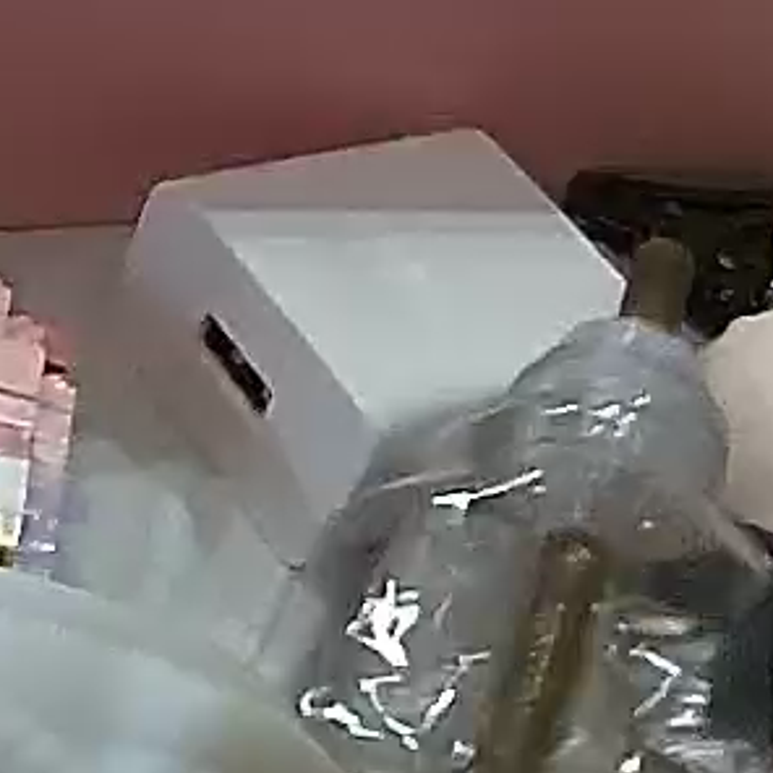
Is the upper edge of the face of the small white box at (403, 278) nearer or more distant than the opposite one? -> More distant.
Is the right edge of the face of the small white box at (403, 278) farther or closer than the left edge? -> Farther.
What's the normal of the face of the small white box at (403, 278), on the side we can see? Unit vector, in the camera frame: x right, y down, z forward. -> (0.39, -0.67, -0.63)
